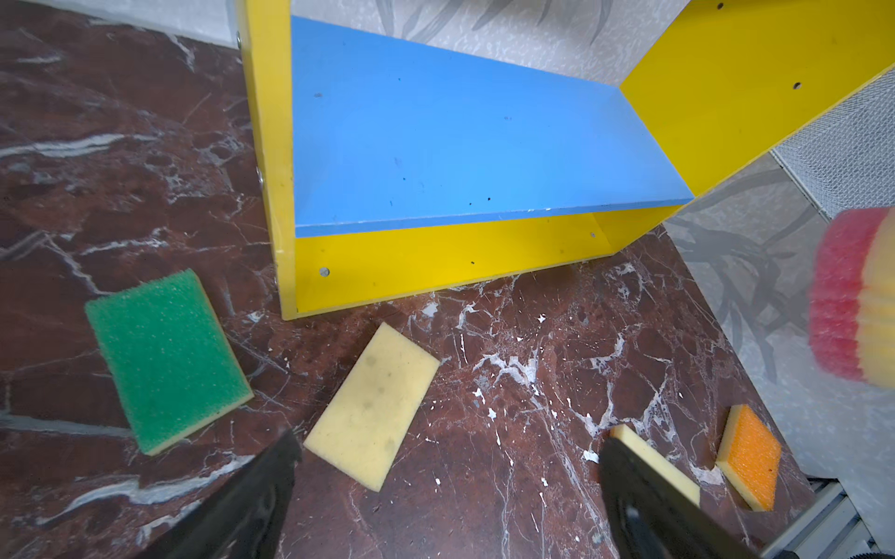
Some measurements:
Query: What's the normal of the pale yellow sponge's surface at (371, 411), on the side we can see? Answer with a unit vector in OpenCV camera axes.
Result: [0.38, -0.44, -0.81]
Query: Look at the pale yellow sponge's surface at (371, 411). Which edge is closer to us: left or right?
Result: Left
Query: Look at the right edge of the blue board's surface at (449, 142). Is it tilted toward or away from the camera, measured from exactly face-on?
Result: Away
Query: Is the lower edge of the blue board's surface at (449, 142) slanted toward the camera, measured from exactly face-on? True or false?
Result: True
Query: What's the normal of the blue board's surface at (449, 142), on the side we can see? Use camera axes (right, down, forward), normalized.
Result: [0.38, -0.44, -0.81]
